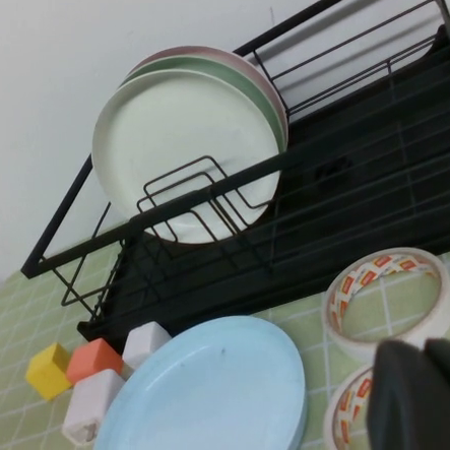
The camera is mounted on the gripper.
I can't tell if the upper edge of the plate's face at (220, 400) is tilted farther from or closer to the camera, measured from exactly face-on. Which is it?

farther

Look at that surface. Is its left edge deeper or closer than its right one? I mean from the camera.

deeper

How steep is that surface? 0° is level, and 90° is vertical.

4°

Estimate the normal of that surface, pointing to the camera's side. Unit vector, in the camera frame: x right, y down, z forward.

[-0.51, -0.70, -0.49]

